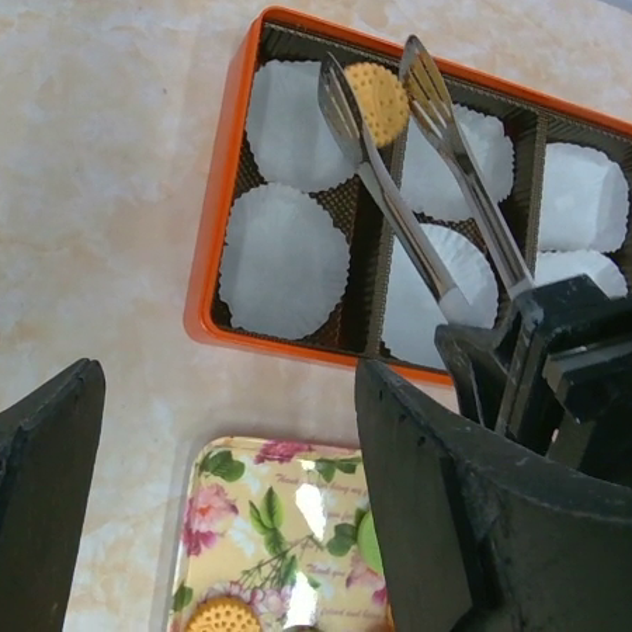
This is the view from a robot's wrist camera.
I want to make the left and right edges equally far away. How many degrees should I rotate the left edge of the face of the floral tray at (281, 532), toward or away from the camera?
turn it away from the camera by 19°
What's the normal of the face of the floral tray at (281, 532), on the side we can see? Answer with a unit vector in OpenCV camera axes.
[0.37, -0.11, -0.92]
